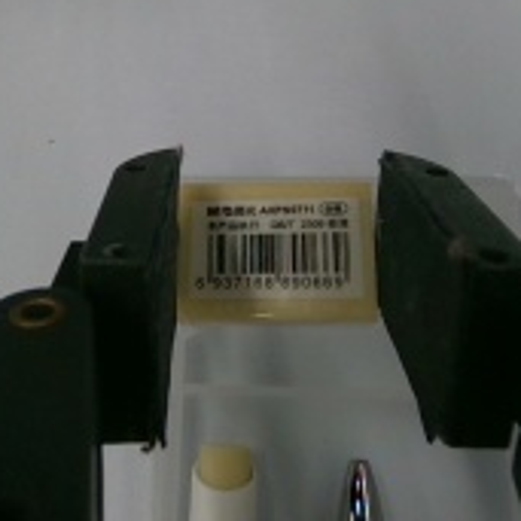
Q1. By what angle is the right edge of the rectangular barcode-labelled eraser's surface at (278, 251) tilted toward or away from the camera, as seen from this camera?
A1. 5 degrees away from the camera

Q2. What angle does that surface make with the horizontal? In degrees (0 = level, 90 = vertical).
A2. 6 degrees

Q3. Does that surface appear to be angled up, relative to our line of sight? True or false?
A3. true

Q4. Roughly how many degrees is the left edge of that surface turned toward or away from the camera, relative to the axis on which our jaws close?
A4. 1 degree away from the camera

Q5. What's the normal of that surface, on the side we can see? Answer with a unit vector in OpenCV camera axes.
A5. x=0.06, y=-0.13, z=-0.99

